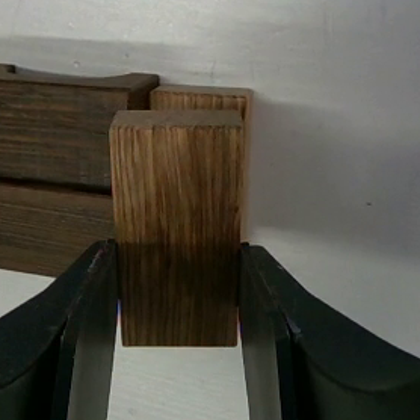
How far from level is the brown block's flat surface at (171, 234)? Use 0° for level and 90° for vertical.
10 degrees
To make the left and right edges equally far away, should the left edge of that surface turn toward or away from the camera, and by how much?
Turn it 5 degrees toward the camera
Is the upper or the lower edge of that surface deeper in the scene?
Lower
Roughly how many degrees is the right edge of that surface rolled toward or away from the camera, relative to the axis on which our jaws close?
3 degrees toward
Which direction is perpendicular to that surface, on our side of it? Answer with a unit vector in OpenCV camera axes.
(-0.02, 0.37, -0.93)
